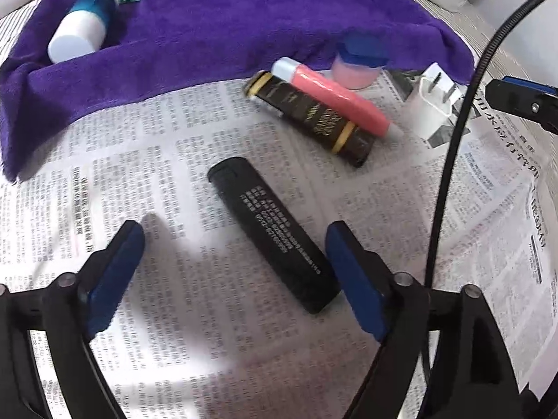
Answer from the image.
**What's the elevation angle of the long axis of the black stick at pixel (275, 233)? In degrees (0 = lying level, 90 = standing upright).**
1 degree

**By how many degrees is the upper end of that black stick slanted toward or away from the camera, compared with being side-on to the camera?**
5 degrees away from the camera

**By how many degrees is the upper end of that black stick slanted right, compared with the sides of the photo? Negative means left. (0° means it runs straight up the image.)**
-37

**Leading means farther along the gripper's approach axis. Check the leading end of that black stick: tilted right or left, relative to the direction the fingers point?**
Left

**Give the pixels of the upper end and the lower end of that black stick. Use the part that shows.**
(220, 160) and (330, 304)

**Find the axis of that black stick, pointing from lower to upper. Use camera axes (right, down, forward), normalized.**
x=-0.61, y=-0.78, z=0.13

